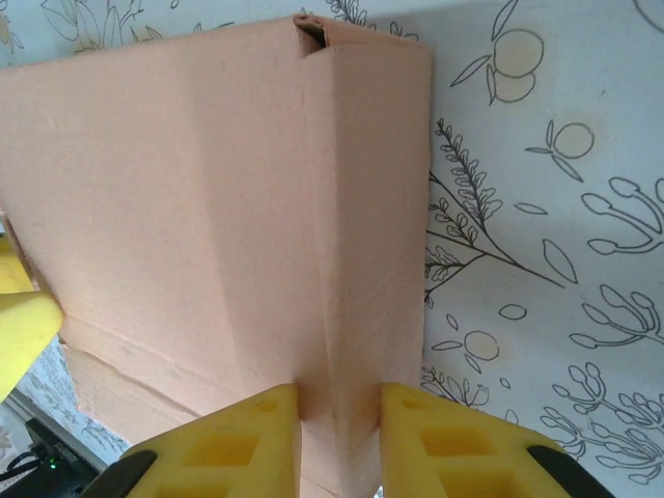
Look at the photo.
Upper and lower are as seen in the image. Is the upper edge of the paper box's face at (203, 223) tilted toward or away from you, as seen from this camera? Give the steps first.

Normal (right, down, forward): x=-0.55, y=0.35, z=-0.76
Result: toward me

